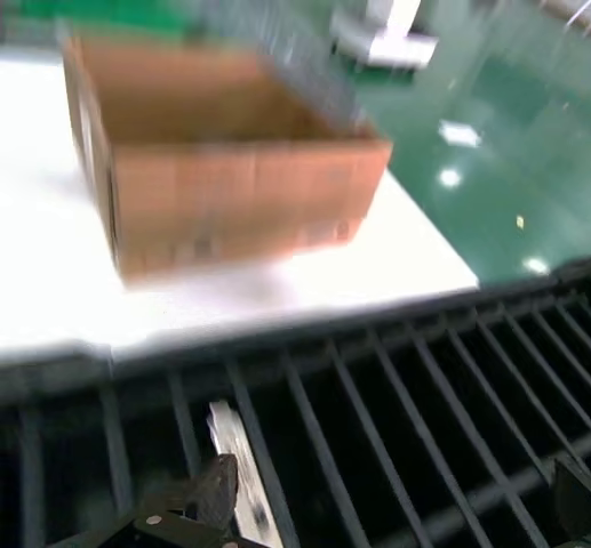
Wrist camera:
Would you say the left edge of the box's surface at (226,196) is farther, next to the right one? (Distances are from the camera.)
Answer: No.
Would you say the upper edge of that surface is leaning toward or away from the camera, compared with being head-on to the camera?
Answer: Toward the camera.
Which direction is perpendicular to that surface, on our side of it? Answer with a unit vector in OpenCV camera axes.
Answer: (0.41, 0.71, -0.57)
